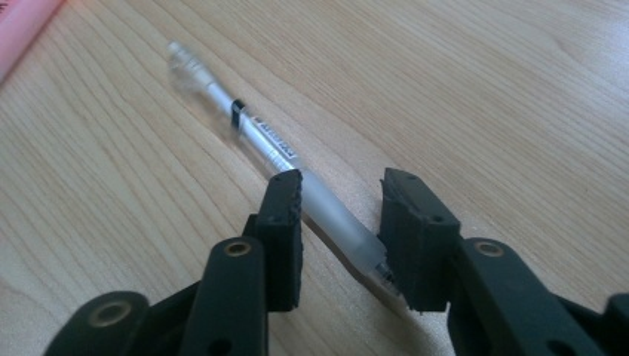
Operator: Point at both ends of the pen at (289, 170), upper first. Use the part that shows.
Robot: (168, 44) and (403, 287)
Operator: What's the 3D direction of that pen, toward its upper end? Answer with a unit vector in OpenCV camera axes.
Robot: [-0.63, -0.63, 0.45]
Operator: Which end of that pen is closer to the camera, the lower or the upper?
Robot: Lower.
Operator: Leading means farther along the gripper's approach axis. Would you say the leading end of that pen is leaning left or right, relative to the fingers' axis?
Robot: Left.
